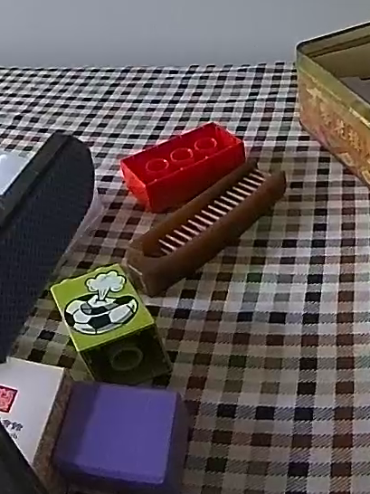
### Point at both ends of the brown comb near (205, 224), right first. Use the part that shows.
(278, 167) and (130, 279)

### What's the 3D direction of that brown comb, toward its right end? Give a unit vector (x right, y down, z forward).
x=0.70, y=-0.55, z=0.45

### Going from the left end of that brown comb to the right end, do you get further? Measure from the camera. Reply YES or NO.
YES

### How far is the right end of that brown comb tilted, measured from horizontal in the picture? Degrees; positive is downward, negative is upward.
-37

